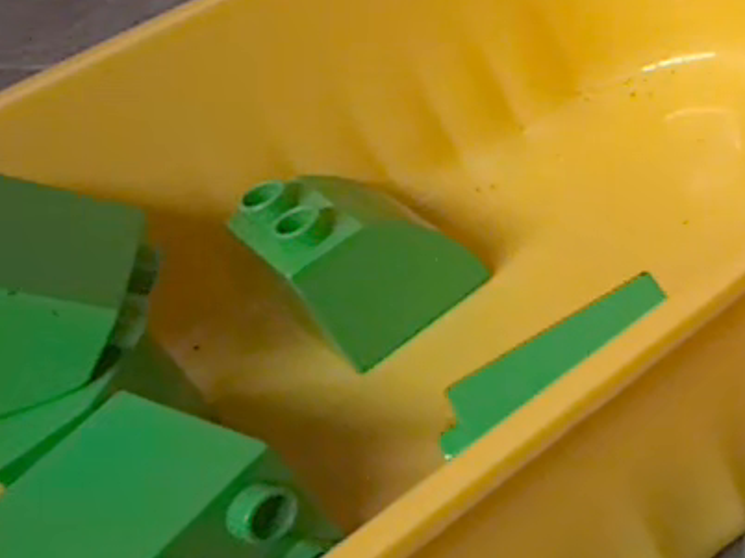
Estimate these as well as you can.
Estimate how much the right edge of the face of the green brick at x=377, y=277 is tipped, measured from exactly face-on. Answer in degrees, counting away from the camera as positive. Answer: 24
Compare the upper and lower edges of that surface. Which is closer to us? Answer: Upper
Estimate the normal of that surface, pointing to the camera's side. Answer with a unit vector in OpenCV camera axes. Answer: (0.38, 0.32, -0.87)
